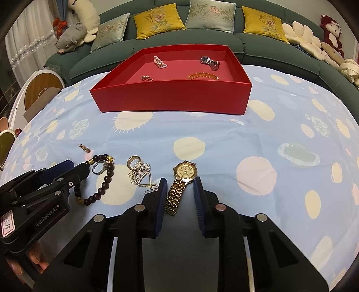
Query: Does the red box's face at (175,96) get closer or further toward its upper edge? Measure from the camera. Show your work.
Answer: Normal (right, down, forward): [-0.17, 0.80, -0.58]
Result: closer
